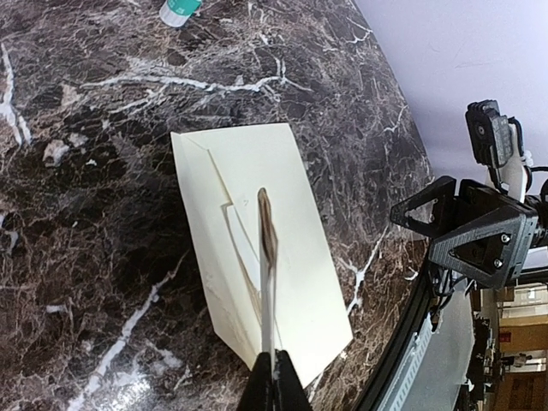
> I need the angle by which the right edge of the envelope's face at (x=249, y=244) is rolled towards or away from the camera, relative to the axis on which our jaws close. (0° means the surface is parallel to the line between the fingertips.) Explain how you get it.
Normal (right, down, forward): (0.67, -0.18, -0.72)
Line between the fingertips: (1.00, -0.02, 0.01)
Result: 42 deg away
